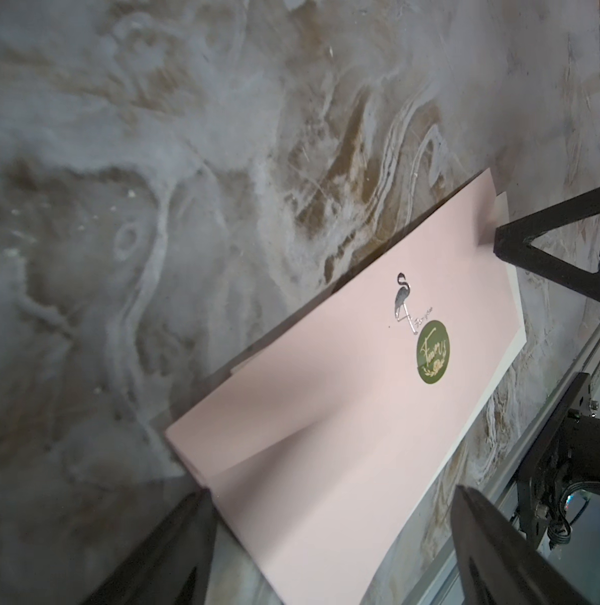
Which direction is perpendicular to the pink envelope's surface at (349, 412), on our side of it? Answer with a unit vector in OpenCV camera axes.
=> x=0.59, y=0.01, z=-0.81
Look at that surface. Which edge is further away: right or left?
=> the right edge
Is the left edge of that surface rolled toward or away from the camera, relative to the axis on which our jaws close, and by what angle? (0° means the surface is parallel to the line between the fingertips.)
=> 42° toward the camera
